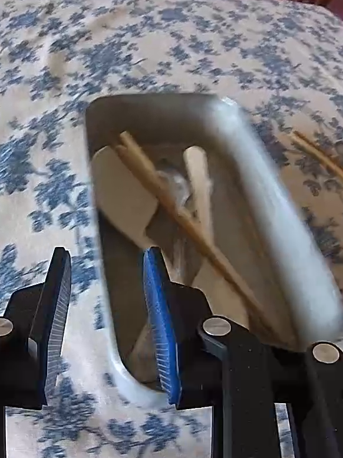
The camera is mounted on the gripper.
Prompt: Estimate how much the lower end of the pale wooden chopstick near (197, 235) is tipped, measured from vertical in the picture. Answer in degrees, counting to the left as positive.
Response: -40

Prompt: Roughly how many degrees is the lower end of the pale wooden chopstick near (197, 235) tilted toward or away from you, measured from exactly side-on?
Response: toward me by 13 deg

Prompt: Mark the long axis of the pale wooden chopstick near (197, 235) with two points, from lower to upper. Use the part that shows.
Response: (276, 331) and (116, 138)

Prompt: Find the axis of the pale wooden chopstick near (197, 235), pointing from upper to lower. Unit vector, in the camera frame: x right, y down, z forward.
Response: [0.61, 0.75, -0.25]

